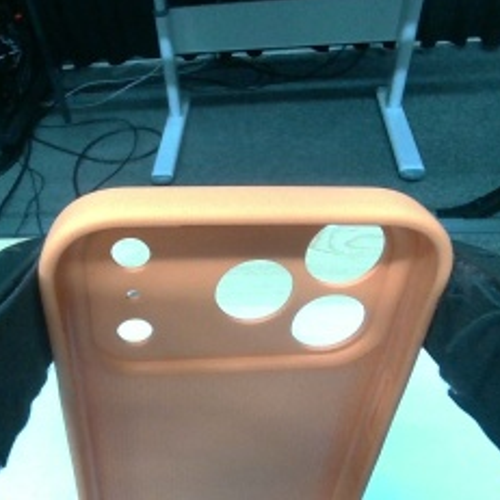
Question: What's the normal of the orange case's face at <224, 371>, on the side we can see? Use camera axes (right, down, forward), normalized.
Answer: x=0.15, y=0.45, z=-0.88

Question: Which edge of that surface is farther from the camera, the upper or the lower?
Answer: The lower edge

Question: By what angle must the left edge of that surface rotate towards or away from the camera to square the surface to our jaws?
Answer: Turn it away from the camera by 2°

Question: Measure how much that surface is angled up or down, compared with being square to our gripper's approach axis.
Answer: Down by 7°

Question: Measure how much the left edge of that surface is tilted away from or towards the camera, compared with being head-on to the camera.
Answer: Towards the camera by 7°

